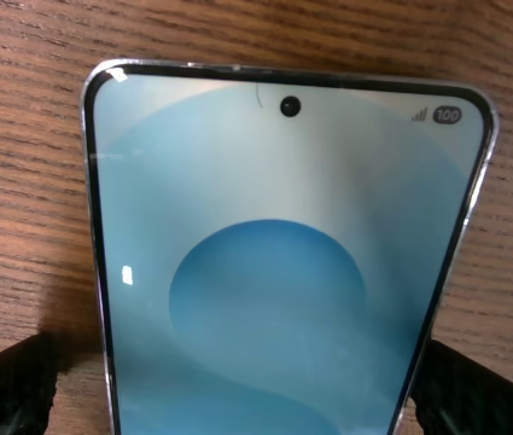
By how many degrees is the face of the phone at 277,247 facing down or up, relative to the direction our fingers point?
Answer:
up by 2°
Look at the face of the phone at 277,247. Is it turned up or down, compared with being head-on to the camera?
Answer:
down
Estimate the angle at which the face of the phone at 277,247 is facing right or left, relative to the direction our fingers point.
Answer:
0°
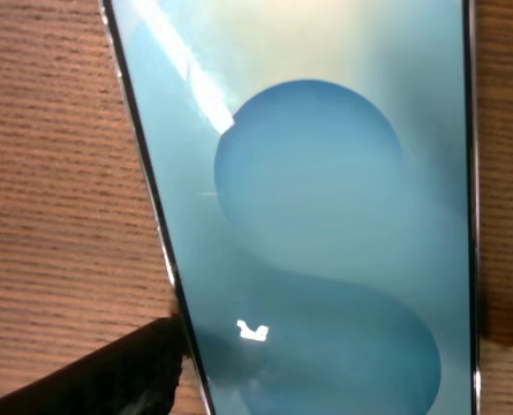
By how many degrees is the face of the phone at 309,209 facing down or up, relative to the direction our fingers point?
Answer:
up by 11°
